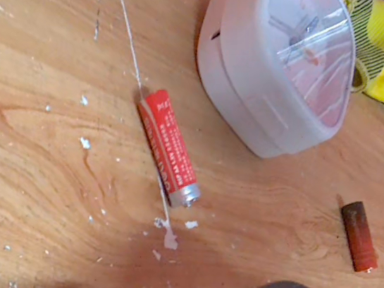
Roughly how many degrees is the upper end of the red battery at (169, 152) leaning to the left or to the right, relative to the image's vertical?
18 degrees left
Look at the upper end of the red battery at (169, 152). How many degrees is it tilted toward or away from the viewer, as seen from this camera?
8 degrees away
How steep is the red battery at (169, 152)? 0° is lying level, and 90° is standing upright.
0 degrees
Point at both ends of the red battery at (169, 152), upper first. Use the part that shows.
(150, 95) and (187, 206)
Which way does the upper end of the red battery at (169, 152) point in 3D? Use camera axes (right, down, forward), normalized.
x=-0.37, y=-0.92, z=0.14
